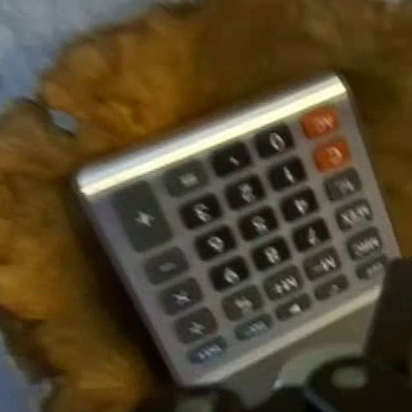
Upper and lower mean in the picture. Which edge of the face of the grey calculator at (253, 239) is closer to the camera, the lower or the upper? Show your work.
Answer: Normal (right, down, forward): x=0.29, y=0.29, z=-0.91
Result: The upper edge.
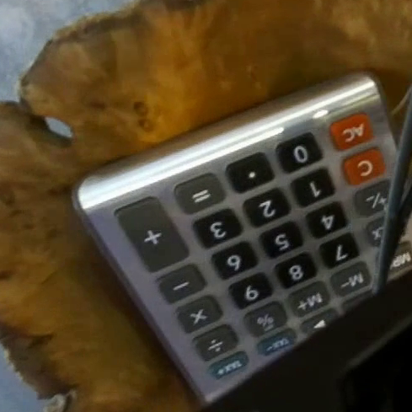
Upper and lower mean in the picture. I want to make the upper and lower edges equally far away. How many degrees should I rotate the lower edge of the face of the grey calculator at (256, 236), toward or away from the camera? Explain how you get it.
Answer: Normal (right, down, forward): x=0.14, y=0.42, z=-0.90
Result: Turn it toward the camera by 28°.
